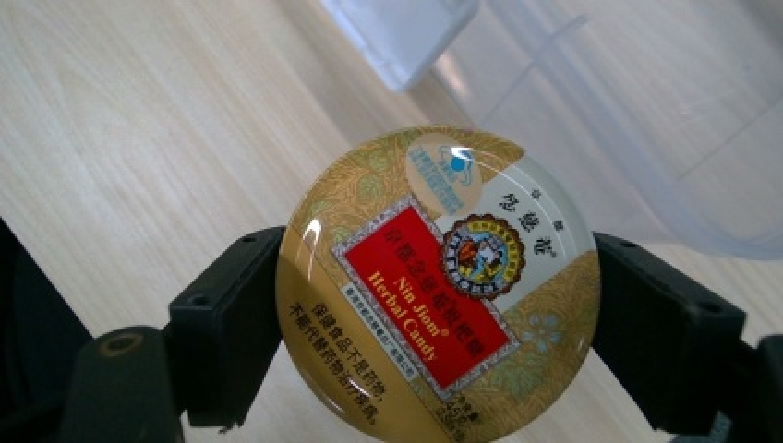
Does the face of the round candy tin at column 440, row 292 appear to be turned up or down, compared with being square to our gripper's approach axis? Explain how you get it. Normal (right, down, forward): (0.01, 0.00, -1.00)
Fingers: (-0.01, -0.29, 0.96)
Result: up
